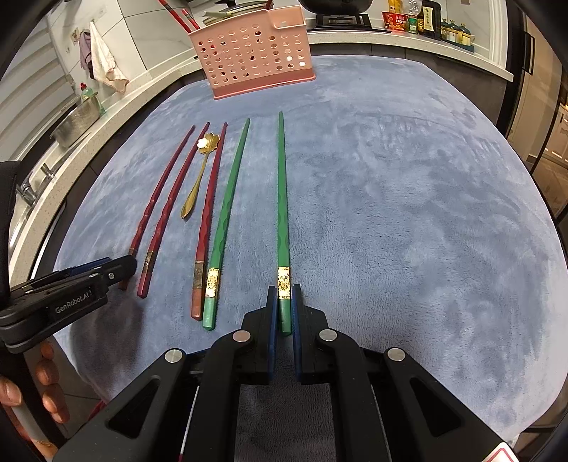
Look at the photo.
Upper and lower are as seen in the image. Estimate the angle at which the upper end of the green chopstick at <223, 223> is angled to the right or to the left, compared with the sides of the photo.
11° right
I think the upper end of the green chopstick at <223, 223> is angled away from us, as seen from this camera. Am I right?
yes
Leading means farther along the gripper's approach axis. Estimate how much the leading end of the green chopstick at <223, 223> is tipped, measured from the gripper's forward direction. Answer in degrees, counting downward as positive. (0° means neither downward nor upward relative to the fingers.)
-42
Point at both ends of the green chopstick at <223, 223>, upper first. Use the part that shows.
<249, 118> and <207, 329>
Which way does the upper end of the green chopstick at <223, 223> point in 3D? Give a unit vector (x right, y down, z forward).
[0.00, -0.82, 0.57]
